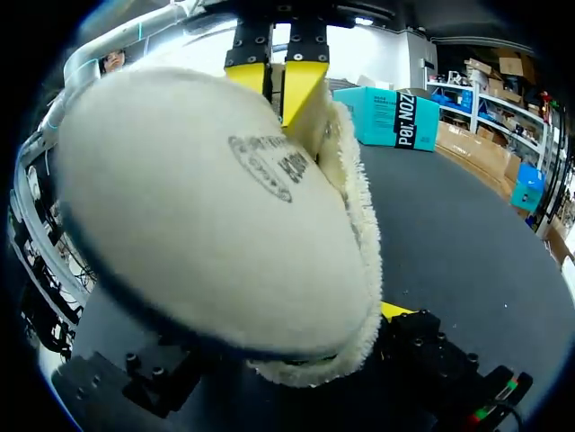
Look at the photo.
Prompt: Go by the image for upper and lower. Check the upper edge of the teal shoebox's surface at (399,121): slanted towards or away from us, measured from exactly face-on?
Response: towards

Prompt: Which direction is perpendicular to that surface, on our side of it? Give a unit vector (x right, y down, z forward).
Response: [0.00, 0.59, -0.81]

